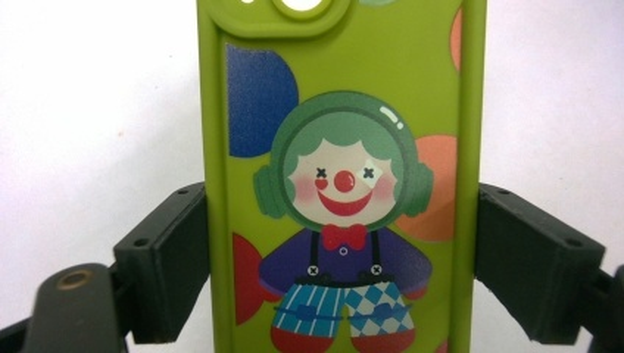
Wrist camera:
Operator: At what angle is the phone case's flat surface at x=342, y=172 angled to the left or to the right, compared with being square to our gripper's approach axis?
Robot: 0 degrees
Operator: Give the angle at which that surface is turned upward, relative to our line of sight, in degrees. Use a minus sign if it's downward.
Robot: -7
